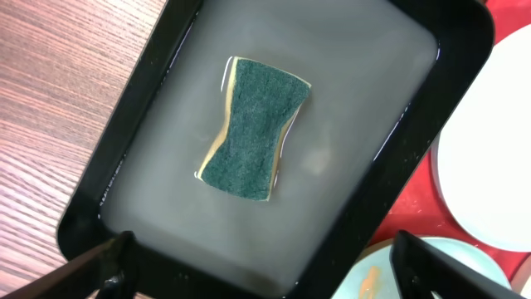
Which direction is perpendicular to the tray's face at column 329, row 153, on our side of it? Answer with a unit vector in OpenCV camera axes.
[0.10, 0.18, -0.98]

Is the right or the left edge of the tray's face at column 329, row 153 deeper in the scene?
the right edge

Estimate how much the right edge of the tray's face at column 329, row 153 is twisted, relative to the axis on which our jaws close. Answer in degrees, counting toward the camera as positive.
-6

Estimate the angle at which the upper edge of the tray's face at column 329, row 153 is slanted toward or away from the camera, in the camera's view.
toward the camera by 12°

